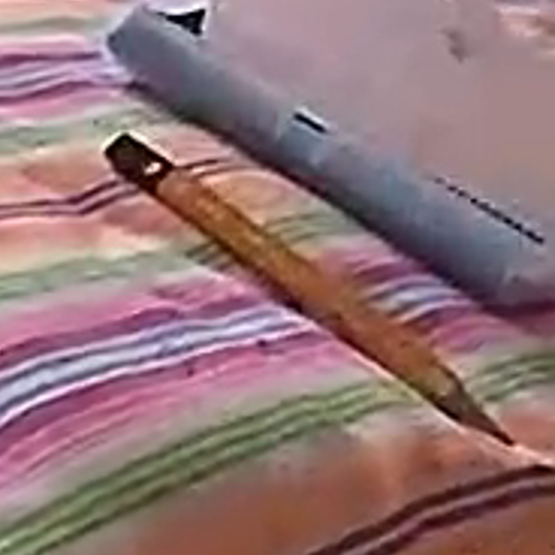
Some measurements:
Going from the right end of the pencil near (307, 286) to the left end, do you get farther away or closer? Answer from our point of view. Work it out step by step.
Ends: left (105, 144); right (503, 437)
Axis, right to left (right, down, forward): x=-0.69, y=-0.51, z=0.52
Result: Farther away.
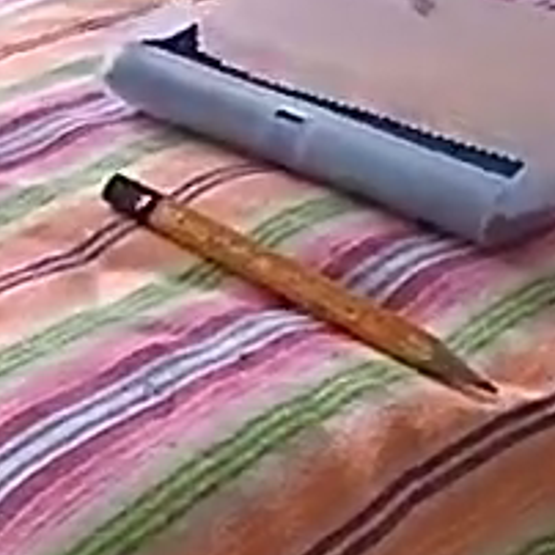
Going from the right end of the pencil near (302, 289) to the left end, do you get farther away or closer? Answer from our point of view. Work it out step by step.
Ends: left (102, 186); right (500, 396)
Axis, right to left (right, down, forward): x=-0.72, y=-0.38, z=0.58
Result: Farther away.
